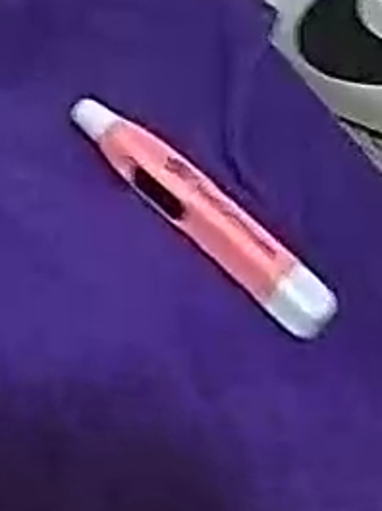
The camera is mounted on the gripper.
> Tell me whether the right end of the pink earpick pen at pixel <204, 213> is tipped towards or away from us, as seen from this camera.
Towards.
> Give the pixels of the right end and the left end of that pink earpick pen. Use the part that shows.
<326, 328> and <76, 105>
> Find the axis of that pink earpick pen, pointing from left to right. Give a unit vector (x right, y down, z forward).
x=0.74, y=0.64, z=-0.21
